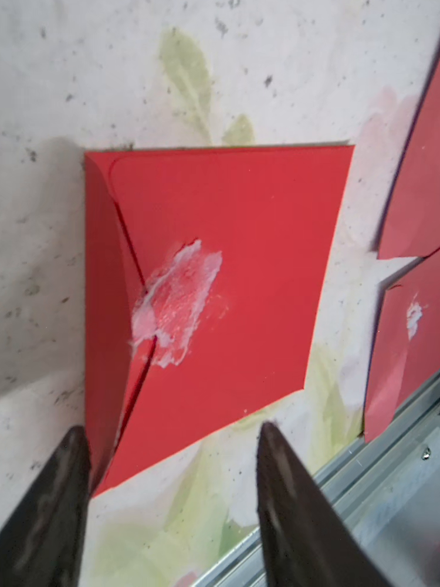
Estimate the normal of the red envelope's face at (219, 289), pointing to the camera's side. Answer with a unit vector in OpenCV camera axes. (0.61, 0.42, -0.67)
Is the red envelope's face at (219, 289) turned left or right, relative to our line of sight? right
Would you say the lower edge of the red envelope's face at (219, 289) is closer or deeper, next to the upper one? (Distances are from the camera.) deeper
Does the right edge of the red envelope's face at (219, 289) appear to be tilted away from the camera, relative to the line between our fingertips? yes
